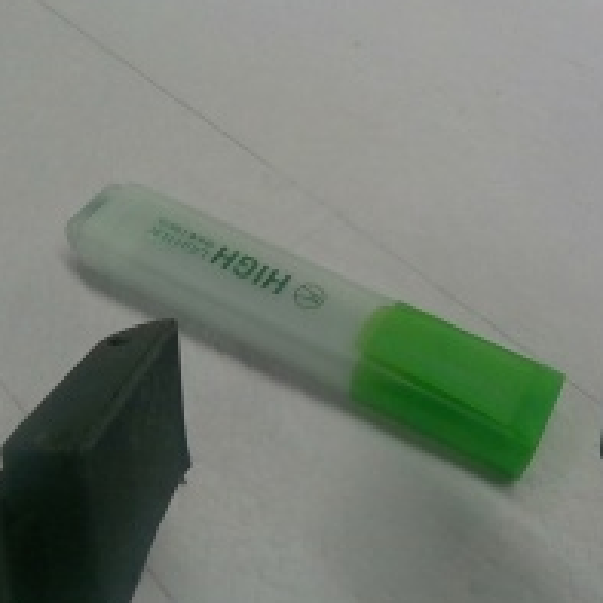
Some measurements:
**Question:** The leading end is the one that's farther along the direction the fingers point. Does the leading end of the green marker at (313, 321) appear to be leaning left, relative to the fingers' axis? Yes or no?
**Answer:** yes

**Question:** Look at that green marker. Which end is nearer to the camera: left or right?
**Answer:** the right end

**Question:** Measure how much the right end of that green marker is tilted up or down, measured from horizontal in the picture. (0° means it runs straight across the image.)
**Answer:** 27 degrees down

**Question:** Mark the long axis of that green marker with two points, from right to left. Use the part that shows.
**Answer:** (542, 435) and (79, 204)

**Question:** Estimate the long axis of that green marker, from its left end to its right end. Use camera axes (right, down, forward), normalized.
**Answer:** (0.85, 0.42, -0.33)

